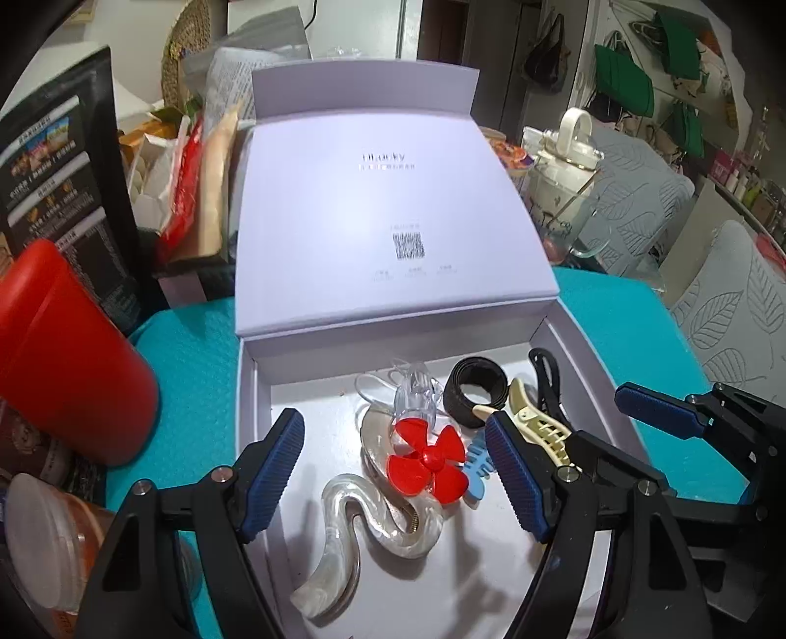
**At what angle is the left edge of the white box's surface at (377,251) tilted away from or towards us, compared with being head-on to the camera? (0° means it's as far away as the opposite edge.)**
Towards us by 7°

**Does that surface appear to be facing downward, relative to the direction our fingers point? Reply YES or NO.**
NO

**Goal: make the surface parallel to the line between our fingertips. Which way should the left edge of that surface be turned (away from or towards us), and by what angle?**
Turn it away from us by 7°

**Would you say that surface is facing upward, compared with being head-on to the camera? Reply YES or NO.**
YES

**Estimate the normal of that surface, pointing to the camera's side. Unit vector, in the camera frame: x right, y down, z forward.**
[0.15, -0.34, -0.93]

